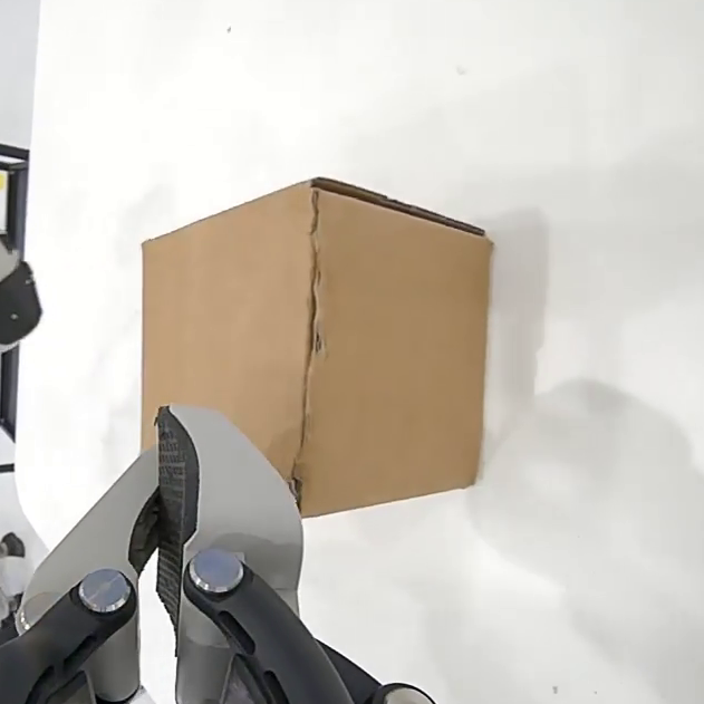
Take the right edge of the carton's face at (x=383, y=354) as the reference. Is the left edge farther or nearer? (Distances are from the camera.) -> nearer
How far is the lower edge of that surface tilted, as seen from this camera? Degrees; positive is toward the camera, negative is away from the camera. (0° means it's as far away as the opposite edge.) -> -4
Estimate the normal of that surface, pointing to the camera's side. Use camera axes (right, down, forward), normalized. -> (0.74, 0.04, -0.67)
